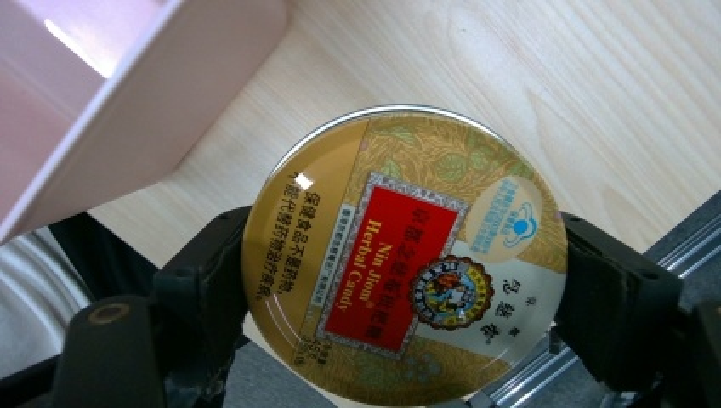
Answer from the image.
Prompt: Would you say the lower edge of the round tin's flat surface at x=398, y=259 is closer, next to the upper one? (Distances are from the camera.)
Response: no

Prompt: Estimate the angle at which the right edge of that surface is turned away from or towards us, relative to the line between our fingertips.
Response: 2 degrees towards

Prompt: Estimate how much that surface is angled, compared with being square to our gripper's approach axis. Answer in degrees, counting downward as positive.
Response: -3

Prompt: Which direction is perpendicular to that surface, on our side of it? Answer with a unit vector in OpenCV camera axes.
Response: x=-0.02, y=0.26, z=-0.96

